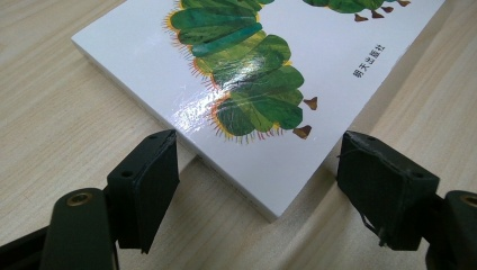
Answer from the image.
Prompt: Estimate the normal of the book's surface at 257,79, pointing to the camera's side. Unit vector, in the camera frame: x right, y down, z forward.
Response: [0.04, -0.40, -0.92]

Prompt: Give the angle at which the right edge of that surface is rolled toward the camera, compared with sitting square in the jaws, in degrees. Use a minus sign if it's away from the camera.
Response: -2

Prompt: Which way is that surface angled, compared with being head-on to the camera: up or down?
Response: up

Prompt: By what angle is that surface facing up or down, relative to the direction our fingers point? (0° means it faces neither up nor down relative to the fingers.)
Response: up by 41 degrees

